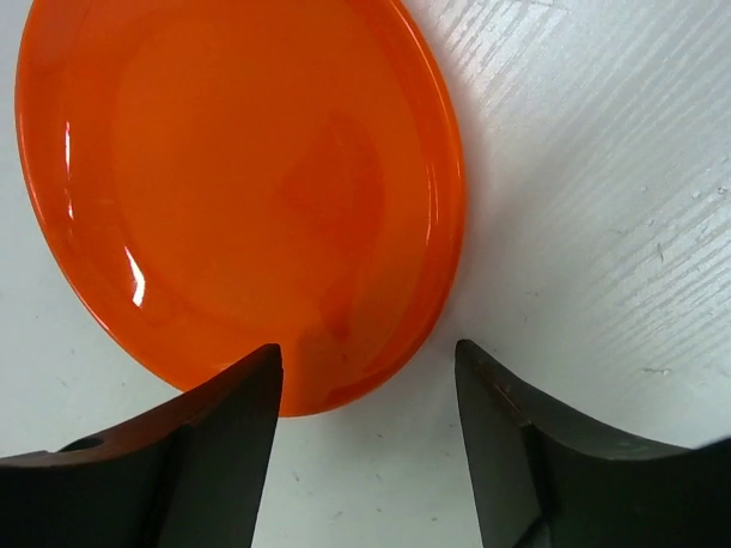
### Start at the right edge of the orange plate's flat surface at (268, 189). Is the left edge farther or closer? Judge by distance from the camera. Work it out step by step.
Normal (right, down, forward): (-0.33, 0.29, -0.90)
Result: farther

